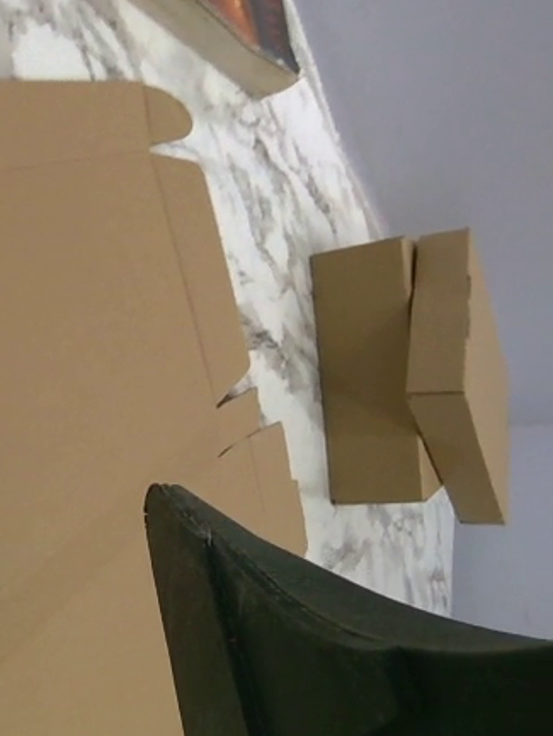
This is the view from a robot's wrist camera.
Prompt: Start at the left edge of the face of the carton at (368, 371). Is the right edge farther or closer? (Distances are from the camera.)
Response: closer

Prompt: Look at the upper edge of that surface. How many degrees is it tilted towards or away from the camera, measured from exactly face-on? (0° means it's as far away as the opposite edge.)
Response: towards the camera by 3 degrees

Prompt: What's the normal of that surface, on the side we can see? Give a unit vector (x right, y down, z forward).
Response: [-0.37, 0.05, -0.93]

